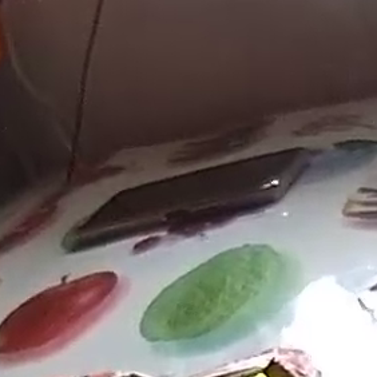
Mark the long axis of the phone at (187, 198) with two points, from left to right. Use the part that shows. (59, 236) and (316, 166)
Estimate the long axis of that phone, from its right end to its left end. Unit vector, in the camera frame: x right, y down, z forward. [-0.86, 0.23, 0.45]
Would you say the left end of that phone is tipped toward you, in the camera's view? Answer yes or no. no
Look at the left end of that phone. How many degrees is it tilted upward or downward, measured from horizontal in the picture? down by 15°
